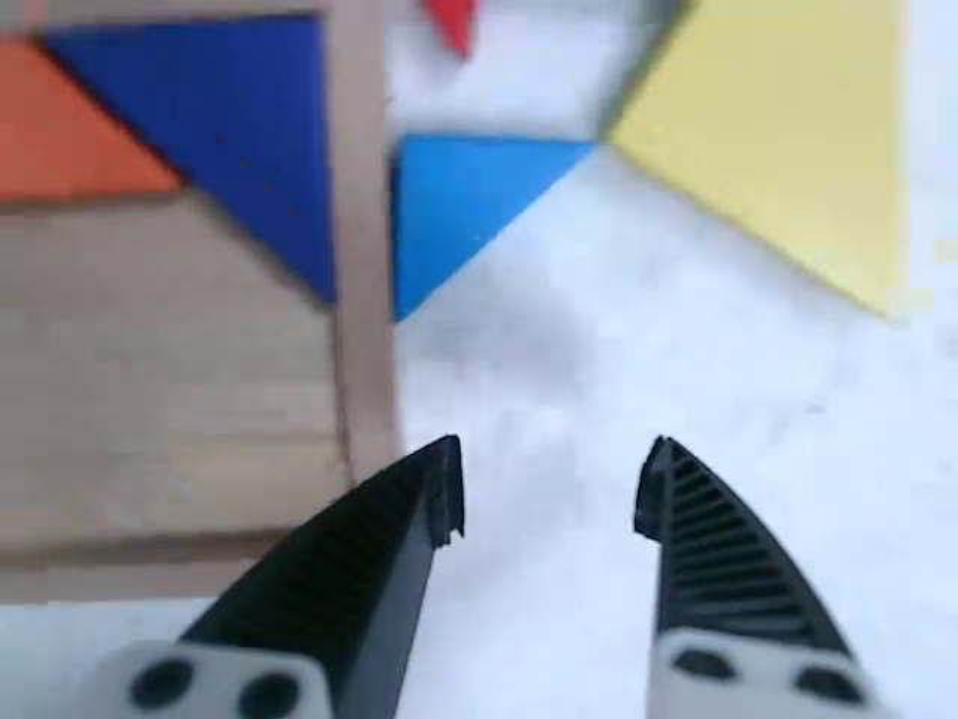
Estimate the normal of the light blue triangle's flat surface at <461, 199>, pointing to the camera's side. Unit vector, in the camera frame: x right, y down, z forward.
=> (0.02, 0.35, -0.94)
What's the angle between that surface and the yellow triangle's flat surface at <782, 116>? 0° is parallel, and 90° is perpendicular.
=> 2°
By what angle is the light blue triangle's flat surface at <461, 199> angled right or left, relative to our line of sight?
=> 0°
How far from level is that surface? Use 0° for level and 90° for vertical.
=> 3°
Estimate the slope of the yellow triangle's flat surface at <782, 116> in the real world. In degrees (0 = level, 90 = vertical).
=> 4°
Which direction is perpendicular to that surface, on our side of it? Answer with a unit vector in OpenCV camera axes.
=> (0.02, 0.32, -0.95)
